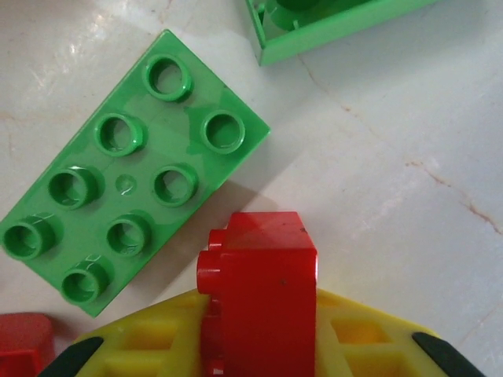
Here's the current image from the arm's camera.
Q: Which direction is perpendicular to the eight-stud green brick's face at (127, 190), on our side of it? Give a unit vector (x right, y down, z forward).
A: (0.03, 0.17, -0.98)
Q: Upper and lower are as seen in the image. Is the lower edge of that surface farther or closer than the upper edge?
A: farther
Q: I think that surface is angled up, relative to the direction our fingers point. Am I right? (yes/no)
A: yes
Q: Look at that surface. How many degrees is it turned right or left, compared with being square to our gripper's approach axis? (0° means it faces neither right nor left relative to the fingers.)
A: right by 2°
